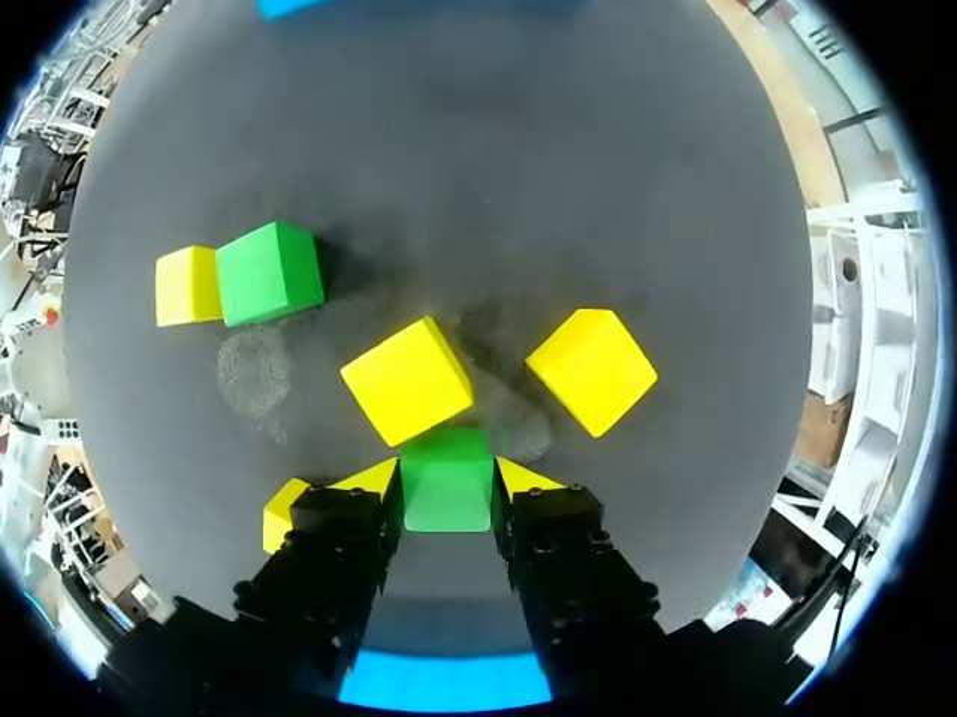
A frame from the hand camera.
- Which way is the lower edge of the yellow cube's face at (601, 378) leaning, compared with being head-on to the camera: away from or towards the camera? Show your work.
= Normal (right, down, forward): [-0.09, 0.19, -0.98]
Result: away
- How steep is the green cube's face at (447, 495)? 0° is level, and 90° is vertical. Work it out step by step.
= Normal (right, down, forward): [0.02, 0.15, -0.99]
Up: [0.01, 0.16, -0.99]
Result: 1 degree
